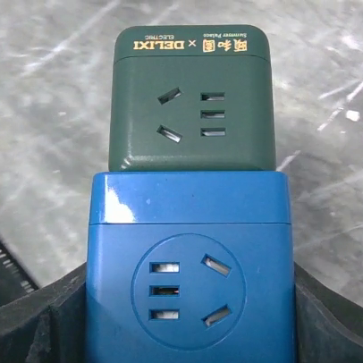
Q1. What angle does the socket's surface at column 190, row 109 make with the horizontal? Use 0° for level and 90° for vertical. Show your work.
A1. Normal (right, down, forward): [-0.07, -0.32, -0.95]
Up: [-0.37, 0.01, -0.93]
Result: 26°.

